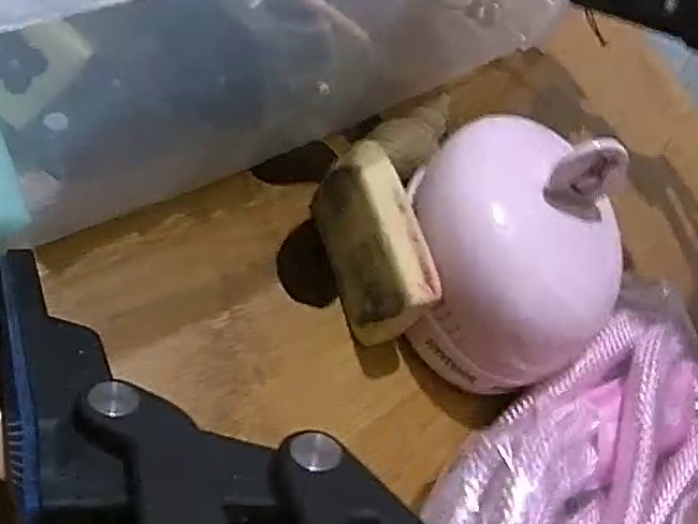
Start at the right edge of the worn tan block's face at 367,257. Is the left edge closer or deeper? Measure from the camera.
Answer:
Deeper.
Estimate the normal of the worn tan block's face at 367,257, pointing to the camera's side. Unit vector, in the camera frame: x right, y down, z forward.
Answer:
x=-0.79, y=0.11, z=-0.60
